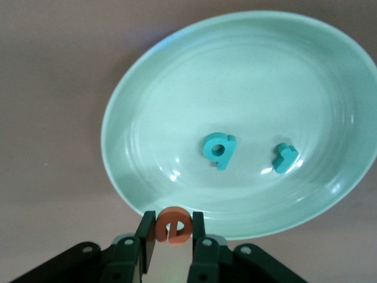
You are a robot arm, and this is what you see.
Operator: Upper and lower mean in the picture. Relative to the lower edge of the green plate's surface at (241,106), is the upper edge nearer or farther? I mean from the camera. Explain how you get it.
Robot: Normal (right, down, forward): x=-0.01, y=0.57, z=-0.82
Result: nearer
